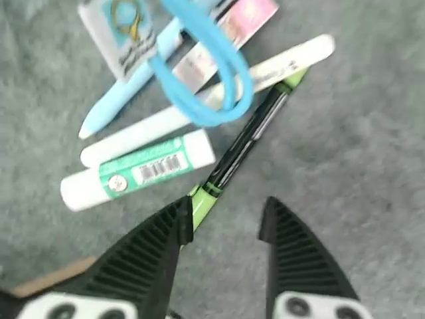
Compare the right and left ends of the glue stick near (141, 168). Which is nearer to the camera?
Right

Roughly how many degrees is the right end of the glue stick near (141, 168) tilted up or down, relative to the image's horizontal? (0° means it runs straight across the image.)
Up by 21 deg

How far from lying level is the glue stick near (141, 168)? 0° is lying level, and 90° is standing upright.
1 deg

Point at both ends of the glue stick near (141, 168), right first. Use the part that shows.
(209, 142) and (62, 198)

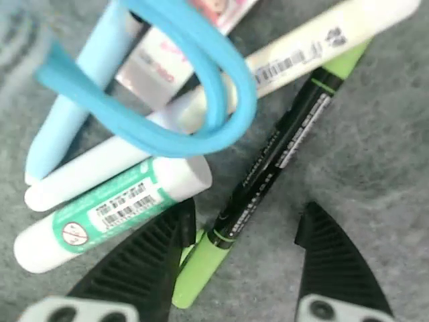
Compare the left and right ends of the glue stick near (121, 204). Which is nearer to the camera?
Right

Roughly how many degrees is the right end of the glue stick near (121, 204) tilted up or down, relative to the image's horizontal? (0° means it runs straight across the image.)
Up by 28 deg

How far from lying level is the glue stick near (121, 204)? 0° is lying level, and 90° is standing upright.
0 deg

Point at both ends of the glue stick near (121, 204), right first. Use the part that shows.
(205, 160) and (16, 259)

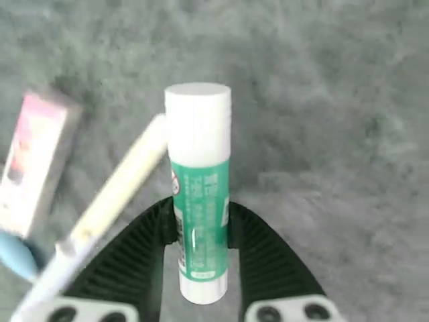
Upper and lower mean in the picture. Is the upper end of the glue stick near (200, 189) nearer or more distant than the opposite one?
Nearer

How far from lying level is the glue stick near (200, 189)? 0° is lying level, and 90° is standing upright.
5 deg

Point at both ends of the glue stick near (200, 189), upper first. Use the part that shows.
(196, 83) and (205, 304)

